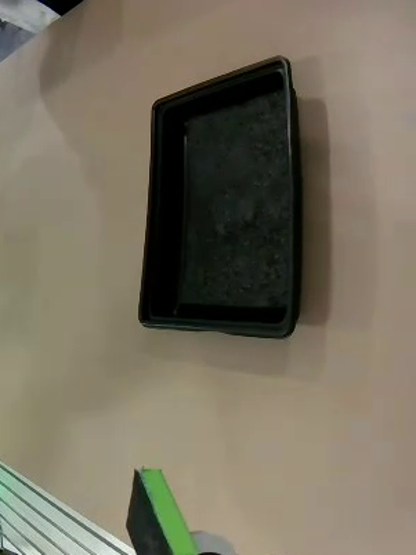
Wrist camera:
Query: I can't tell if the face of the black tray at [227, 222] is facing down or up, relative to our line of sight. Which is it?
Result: up
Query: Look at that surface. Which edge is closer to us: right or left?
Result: right
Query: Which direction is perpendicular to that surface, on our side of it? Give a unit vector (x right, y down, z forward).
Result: x=-0.62, y=-0.17, z=-0.76
